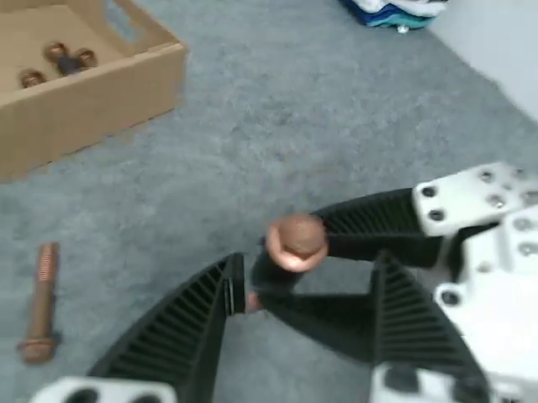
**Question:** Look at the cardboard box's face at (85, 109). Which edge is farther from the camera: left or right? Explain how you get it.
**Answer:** Normal (right, down, forward): (0.71, 0.67, -0.22)
Result: Right

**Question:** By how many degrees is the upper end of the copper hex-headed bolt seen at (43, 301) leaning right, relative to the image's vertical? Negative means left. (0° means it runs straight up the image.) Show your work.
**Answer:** Ends: upper (50, 242); lower (37, 363)
Result: 6

